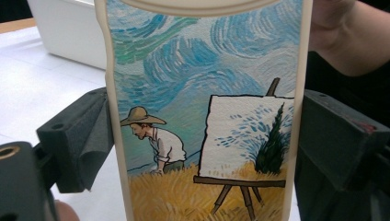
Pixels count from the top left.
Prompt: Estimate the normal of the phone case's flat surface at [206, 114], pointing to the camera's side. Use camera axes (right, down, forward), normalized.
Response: (0.05, 0.24, -0.97)

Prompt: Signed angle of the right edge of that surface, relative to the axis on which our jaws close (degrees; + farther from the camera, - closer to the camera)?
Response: 3

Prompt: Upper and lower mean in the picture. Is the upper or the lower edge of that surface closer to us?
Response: The upper edge.

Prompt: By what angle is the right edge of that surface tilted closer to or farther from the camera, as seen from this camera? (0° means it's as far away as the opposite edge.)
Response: 6 degrees farther from the camera.

